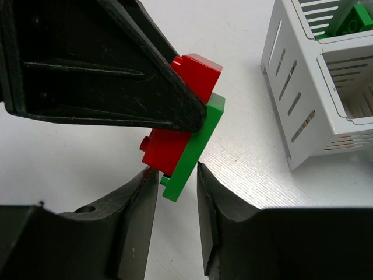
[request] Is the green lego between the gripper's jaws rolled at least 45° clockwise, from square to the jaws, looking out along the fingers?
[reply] no
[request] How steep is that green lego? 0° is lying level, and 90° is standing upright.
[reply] 37°
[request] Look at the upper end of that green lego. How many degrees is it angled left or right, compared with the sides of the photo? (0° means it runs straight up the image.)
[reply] 30° right
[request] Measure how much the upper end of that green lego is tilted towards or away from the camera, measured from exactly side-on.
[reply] 25° towards
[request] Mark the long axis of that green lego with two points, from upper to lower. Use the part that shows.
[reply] [224, 98] and [167, 198]
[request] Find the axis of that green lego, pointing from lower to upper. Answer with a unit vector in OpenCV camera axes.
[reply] x=0.44, y=-0.81, z=-0.39
